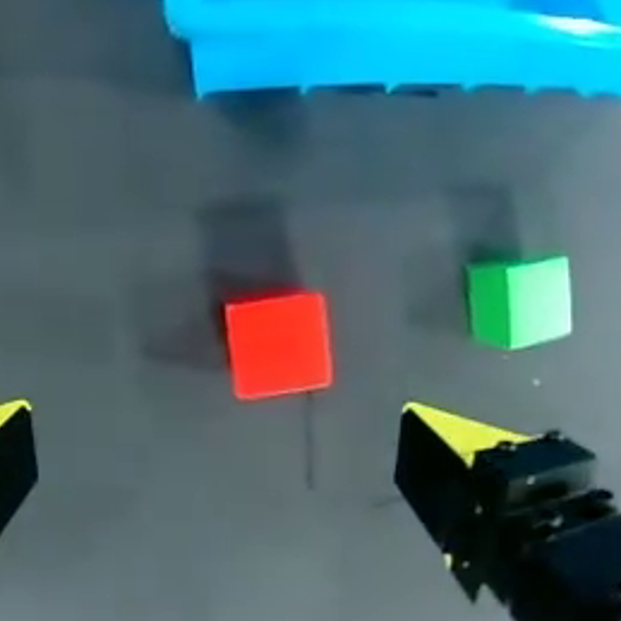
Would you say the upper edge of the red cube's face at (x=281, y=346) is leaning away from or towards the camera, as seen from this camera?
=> Towards
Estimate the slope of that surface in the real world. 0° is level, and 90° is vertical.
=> 2 degrees
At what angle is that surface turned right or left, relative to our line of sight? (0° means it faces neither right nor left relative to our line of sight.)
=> 9 degrees right
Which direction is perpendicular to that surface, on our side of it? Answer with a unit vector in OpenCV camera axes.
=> (0.21, 0.11, -0.97)
